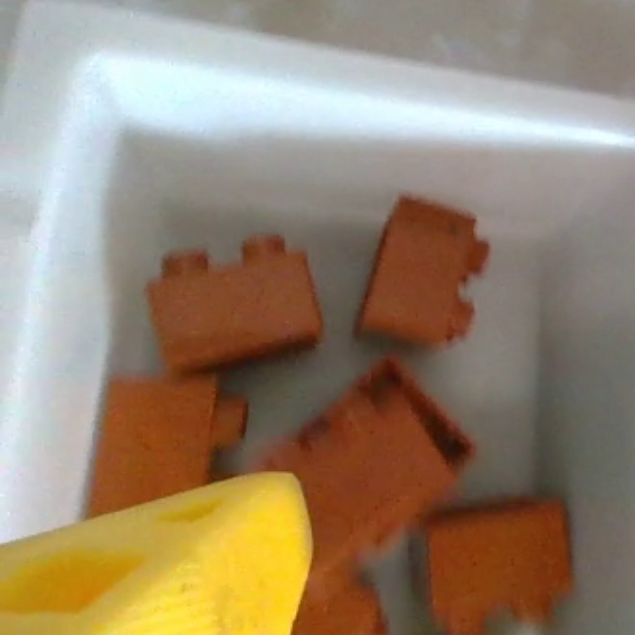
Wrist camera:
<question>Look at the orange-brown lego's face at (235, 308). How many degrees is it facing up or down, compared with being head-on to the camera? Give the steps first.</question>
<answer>Normal (right, down, forward): (0.04, -0.13, -0.99)
Result: 8 deg up.</answer>
